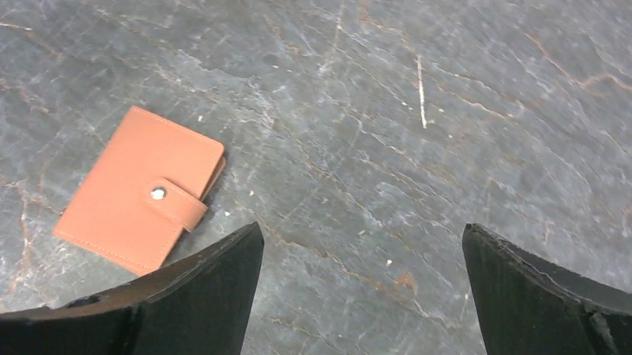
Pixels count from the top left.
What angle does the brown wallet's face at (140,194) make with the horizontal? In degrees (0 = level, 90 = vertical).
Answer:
5°
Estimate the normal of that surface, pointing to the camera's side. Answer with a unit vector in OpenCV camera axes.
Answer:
(0.02, -0.27, -0.96)
